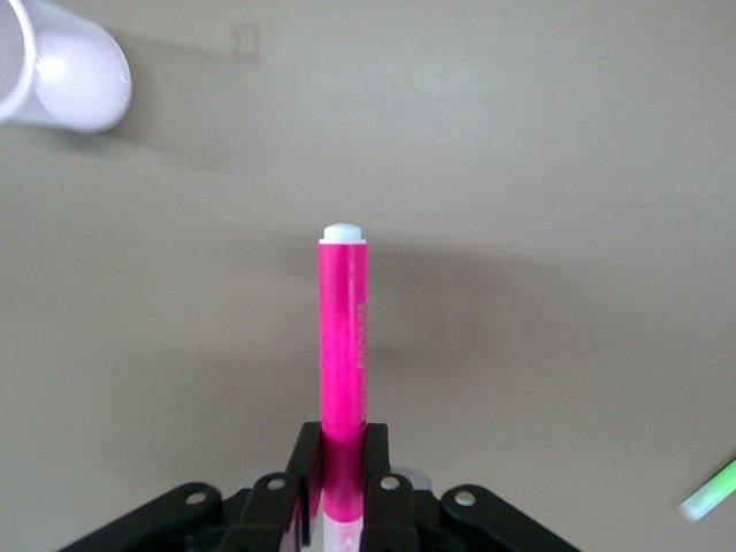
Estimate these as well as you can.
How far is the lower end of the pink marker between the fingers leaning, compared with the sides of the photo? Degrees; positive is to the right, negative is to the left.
0
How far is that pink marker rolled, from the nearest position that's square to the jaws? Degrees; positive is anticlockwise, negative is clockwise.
-2
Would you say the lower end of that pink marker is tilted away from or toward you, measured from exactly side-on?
away
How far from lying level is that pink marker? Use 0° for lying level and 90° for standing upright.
4°
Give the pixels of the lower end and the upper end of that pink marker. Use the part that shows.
column 344, row 550 and column 343, row 224
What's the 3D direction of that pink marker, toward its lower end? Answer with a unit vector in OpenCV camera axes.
x=-0.01, y=0.99, z=0.17
